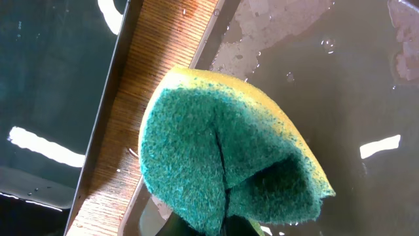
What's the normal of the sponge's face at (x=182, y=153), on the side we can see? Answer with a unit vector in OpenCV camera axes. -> [0.04, 0.11, -0.99]
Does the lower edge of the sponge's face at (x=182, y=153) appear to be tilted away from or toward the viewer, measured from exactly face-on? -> away from the viewer
